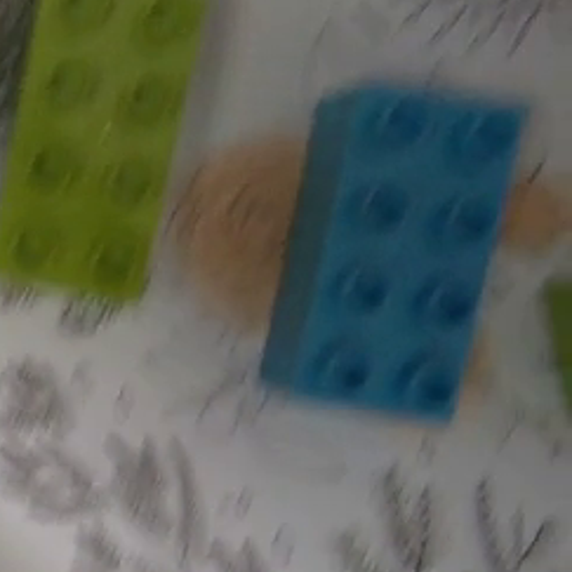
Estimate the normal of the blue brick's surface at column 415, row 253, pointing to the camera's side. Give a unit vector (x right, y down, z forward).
x=0.30, y=0.04, z=-0.95
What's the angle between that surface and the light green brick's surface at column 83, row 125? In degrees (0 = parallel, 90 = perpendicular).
5°
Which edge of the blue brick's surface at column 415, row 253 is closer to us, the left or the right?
The left edge
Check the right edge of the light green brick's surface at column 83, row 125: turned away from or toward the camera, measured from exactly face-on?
Away from the camera
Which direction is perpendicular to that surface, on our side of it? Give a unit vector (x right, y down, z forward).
x=0.38, y=0.05, z=-0.92
